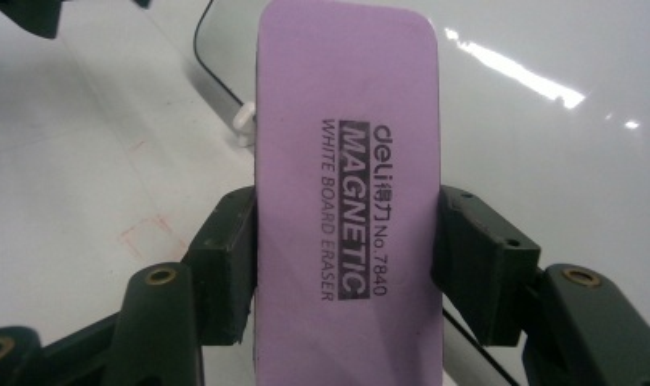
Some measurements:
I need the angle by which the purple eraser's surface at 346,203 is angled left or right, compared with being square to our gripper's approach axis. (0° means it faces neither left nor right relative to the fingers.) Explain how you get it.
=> Normal (right, down, forward): [0.13, -0.02, -0.99]
Fingers: [-0.03, -0.31, 0.95]
Result: 6° right.
